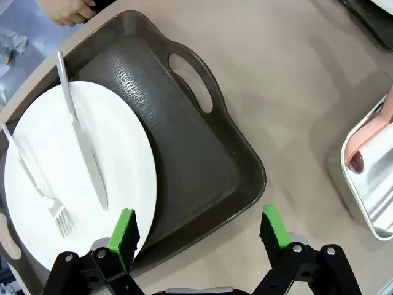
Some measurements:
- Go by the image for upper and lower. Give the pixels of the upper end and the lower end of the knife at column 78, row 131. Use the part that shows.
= column 57, row 50 and column 109, row 209
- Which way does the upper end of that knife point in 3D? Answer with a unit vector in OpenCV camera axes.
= x=-0.39, y=-0.92, z=0.00
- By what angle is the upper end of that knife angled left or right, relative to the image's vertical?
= 18° left
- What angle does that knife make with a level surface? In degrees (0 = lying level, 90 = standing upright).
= 9°
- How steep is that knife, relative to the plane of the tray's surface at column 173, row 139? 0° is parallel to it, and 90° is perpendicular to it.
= 8°
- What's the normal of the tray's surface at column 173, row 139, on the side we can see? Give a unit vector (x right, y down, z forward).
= x=-0.12, y=-0.10, z=-0.99
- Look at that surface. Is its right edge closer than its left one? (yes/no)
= yes
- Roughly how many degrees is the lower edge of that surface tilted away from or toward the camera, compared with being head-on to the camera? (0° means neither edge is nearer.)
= 8° toward
